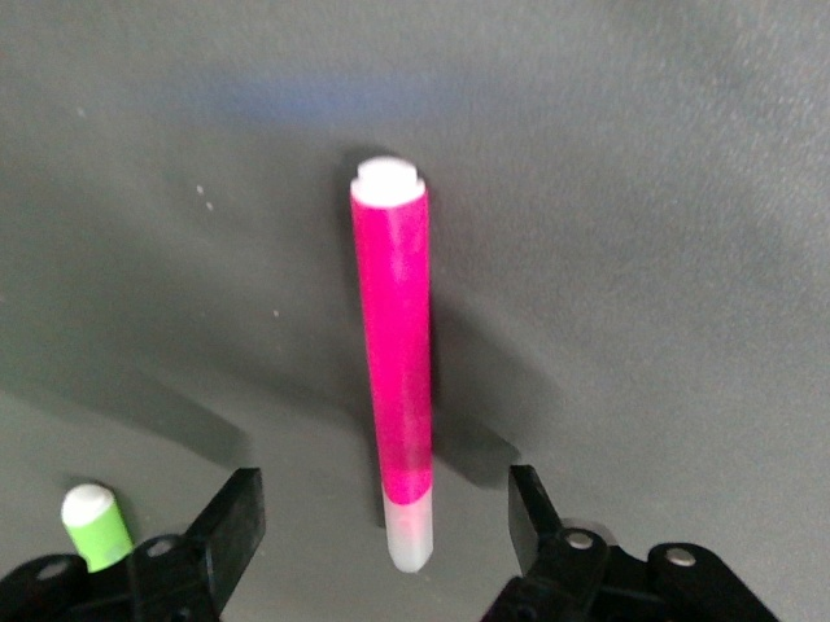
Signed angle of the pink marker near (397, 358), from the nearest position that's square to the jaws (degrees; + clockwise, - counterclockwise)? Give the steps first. Ends: lower (413, 572); upper (383, 157)
Axis, upper to lower (right, down, forward): [0.04, 0.84, 0.53]
Fingers: [0.01, -0.08, 1.00]
Result: -1
